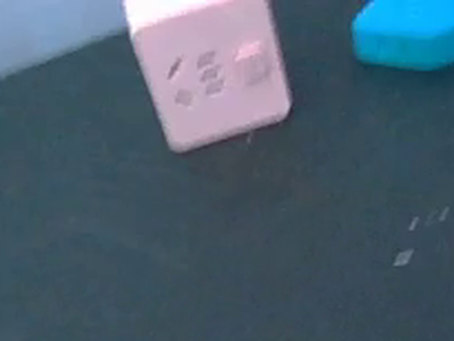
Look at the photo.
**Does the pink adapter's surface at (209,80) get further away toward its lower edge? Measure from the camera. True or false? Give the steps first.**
Normal (right, down, forward): [0.14, 0.48, -0.86]
Result: True

